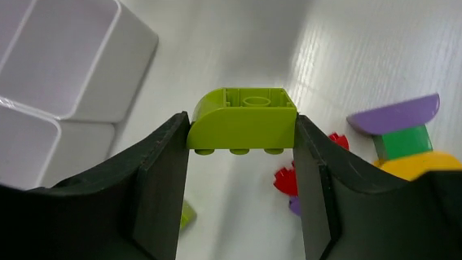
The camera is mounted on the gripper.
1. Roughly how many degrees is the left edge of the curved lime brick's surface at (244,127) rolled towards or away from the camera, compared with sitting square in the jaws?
towards the camera by 3°
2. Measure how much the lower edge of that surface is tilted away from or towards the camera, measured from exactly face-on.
away from the camera by 21°
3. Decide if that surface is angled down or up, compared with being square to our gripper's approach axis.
up
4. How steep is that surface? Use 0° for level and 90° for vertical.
25°
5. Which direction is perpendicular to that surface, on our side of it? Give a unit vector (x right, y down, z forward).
x=-0.02, y=0.36, z=-0.93
